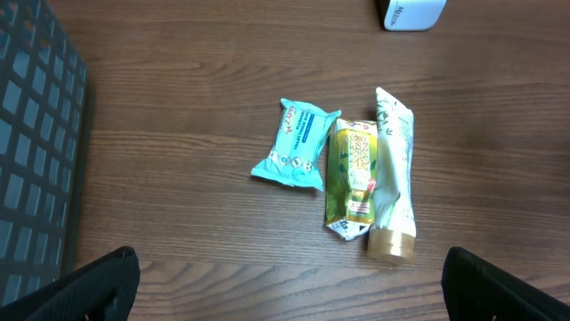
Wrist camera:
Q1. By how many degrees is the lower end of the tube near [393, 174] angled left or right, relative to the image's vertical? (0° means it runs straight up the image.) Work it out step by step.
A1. Ends: lower [391, 263]; upper [396, 86]
Result: Left by 2 deg.

